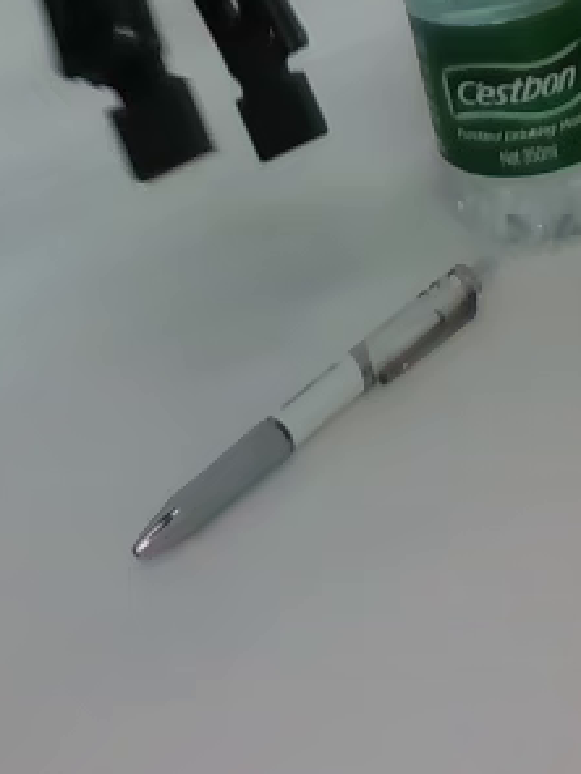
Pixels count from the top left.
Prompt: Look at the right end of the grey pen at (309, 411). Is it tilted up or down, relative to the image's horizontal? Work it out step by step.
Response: Ends: right (486, 271); left (134, 552)
Result: Up.

